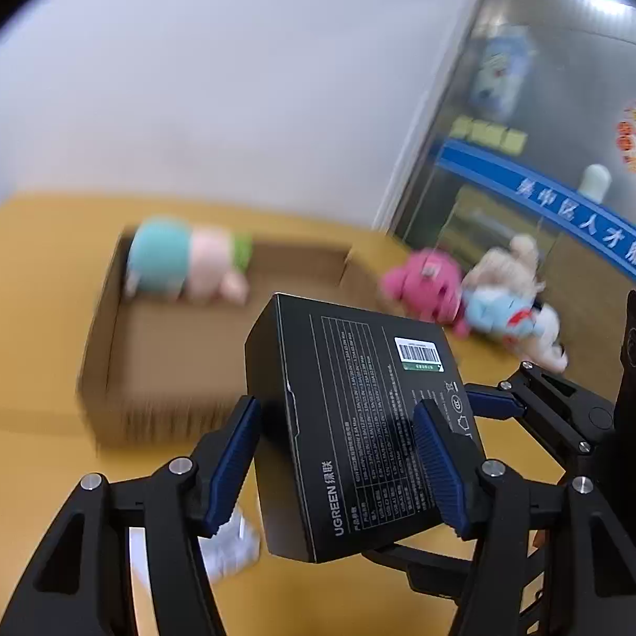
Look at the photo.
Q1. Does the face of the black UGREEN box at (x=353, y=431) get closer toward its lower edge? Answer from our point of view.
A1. Yes

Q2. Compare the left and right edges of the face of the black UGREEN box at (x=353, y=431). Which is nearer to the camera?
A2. Left

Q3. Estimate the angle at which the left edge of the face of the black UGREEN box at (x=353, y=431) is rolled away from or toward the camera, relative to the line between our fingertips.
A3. 27° toward

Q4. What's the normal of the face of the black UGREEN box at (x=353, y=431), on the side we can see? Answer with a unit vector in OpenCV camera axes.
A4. (0.42, -0.51, -0.75)

